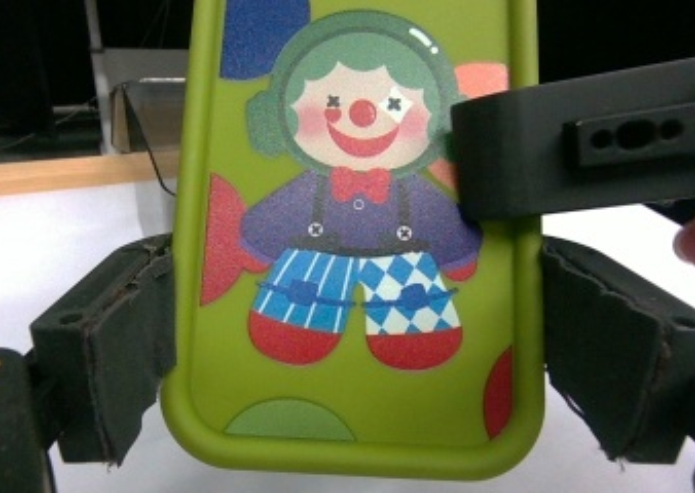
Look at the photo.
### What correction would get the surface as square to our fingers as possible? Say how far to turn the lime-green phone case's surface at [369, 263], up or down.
turn it down by 25 degrees

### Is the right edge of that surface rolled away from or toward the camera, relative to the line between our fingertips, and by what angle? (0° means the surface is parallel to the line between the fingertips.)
toward the camera by 3 degrees

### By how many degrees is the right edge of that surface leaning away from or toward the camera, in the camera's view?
away from the camera by 4 degrees

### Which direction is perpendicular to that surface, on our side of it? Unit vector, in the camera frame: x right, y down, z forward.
x=0.03, y=-0.11, z=-0.99

